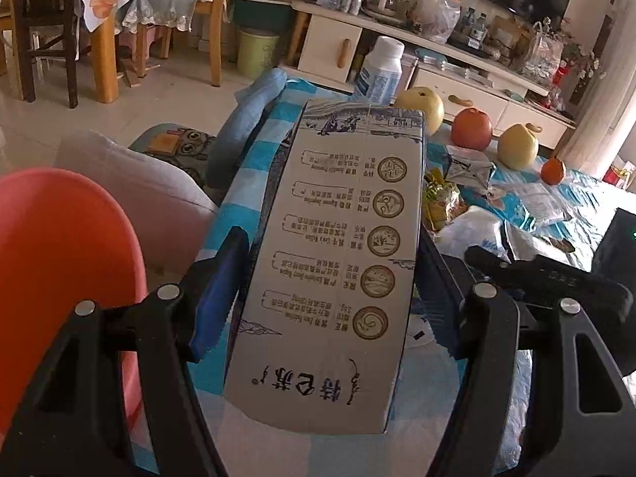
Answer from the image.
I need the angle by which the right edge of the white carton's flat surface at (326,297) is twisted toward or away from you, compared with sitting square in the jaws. 8 degrees toward
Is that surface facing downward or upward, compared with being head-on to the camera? up
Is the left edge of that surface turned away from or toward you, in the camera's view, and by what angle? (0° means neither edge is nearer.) 7 degrees away
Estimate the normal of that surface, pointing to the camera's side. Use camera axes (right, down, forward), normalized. (-0.15, -0.34, -0.93)
